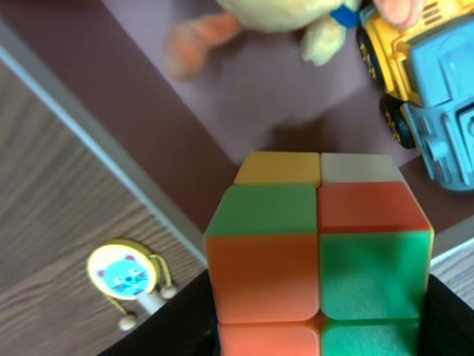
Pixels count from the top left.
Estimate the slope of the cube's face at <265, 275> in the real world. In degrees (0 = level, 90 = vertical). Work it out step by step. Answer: Normal (right, down, forward): [-0.18, 0.38, -0.91]
Up: [-0.17, 0.46, -0.87]
Result: 5°
